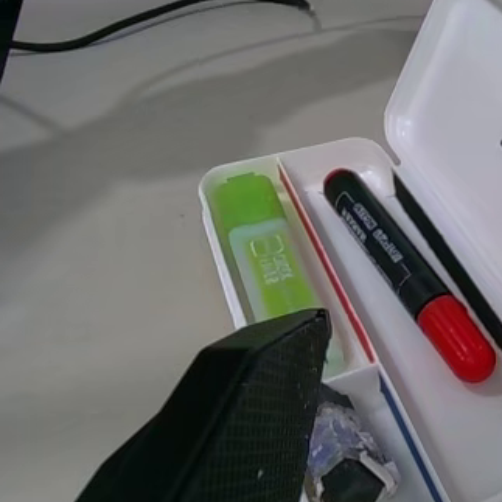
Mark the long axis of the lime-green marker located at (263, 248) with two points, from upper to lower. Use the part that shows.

(236, 176) and (288, 317)

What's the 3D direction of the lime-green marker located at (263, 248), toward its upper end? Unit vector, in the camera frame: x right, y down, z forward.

(-0.20, -0.63, 0.75)

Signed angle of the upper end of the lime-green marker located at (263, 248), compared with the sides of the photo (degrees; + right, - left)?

-20

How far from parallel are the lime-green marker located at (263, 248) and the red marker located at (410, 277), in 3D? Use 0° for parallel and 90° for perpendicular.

6 deg

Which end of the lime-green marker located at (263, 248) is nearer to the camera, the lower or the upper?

lower

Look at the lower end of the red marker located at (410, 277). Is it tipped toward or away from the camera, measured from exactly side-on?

toward

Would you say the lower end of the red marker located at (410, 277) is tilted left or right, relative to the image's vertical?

right

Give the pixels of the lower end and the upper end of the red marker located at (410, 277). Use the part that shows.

(487, 377) and (330, 173)

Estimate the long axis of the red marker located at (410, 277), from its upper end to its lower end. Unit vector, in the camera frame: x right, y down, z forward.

(0.30, 0.59, -0.74)

